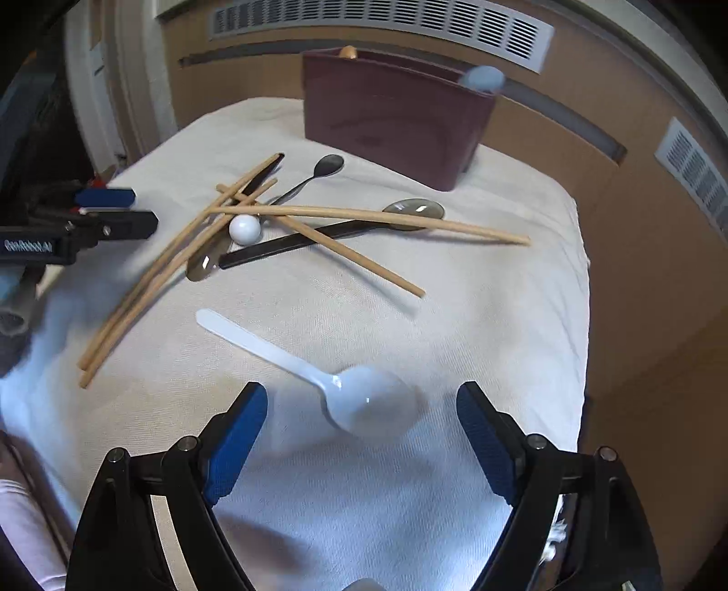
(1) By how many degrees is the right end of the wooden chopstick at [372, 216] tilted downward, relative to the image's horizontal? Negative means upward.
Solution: 6
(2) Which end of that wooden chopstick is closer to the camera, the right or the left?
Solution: The left end.
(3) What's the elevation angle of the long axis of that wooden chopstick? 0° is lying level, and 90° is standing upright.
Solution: 3 degrees.
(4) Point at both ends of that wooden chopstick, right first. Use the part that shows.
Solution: [530, 242] and [212, 210]
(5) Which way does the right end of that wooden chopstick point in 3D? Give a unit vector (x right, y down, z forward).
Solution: x=0.99, y=0.07, z=0.10
